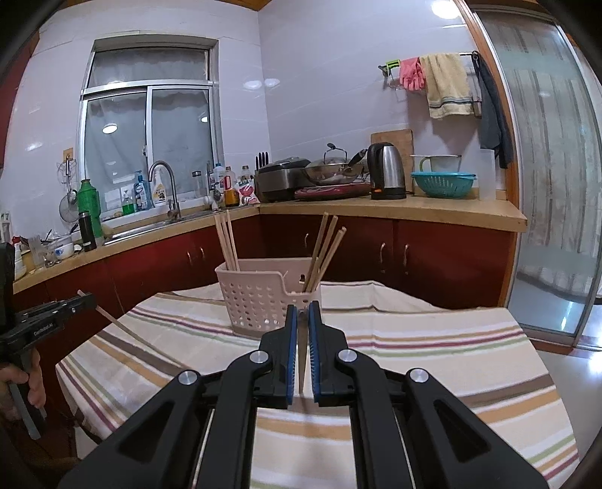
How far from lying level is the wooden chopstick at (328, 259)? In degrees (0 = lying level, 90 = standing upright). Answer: 57 deg
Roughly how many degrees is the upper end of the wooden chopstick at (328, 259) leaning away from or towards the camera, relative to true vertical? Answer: 25 deg towards
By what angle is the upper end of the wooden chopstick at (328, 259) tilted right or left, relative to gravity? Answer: 25 deg right
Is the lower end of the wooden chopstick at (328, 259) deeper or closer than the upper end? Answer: deeper
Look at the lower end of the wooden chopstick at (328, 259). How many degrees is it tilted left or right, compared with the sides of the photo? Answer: 26 deg left
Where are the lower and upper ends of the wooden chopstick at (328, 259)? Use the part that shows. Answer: (311, 292) and (343, 226)
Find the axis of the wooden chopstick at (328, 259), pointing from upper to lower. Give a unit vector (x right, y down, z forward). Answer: [-0.26, 0.73, 0.63]
